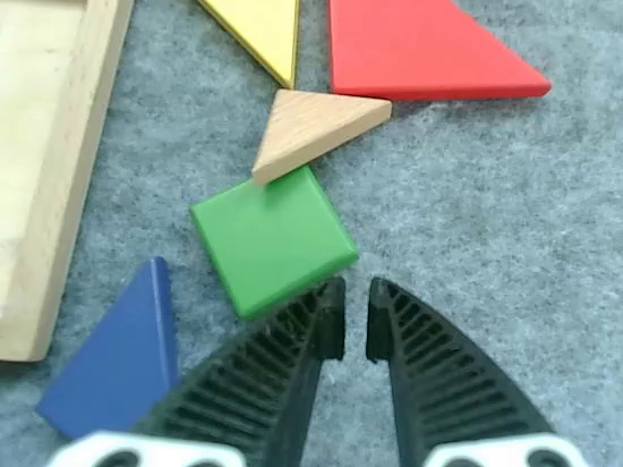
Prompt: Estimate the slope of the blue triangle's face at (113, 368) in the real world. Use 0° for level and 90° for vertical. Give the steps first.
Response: Normal (right, down, forward): (-0.07, -0.25, -0.97)
Up: (-0.05, -0.18, -0.98)
Result: 4°

